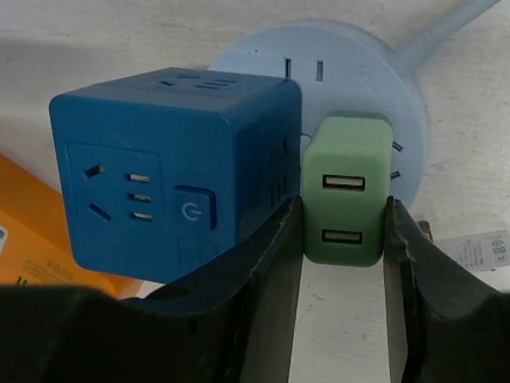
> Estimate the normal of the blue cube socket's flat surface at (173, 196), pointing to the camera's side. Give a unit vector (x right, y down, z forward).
(-0.38, 0.34, -0.86)
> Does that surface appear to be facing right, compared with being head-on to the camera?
Nope.
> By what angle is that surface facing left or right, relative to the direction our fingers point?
12 degrees left.
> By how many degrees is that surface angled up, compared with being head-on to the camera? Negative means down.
-24
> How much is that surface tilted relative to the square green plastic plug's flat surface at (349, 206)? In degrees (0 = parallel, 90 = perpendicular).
6 degrees.
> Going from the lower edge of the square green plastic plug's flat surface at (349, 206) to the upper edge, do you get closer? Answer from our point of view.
Yep.
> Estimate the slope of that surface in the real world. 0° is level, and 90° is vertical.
5 degrees.
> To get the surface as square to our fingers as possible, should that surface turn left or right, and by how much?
Turn it 5 degrees right.
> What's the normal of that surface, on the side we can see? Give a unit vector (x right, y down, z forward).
(-0.29, 0.36, -0.89)
